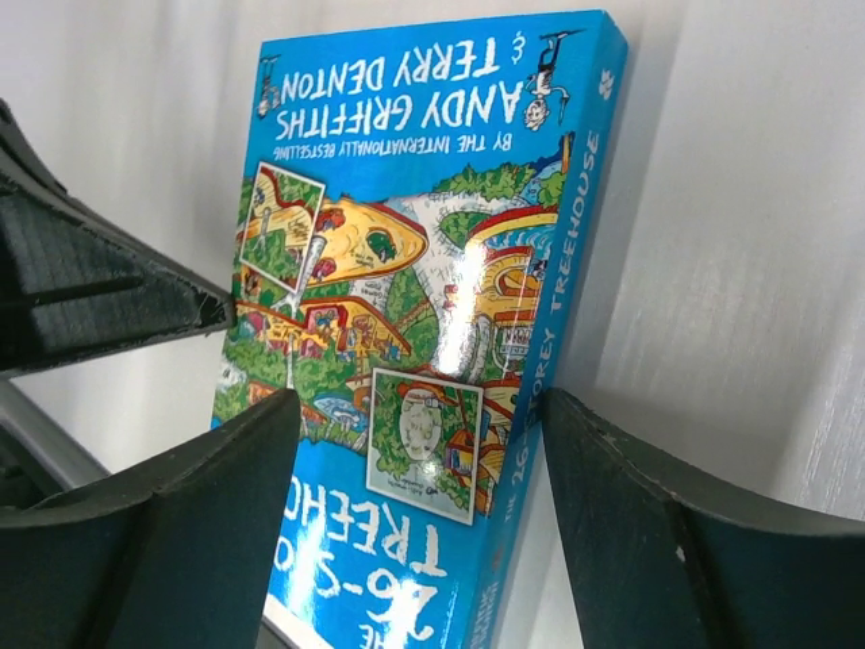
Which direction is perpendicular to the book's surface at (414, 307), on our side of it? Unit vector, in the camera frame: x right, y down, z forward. (-0.56, 0.00, -0.83)
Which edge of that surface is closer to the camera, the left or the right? Right
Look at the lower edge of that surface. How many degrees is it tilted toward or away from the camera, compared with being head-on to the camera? 2° toward
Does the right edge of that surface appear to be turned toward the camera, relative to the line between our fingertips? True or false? True
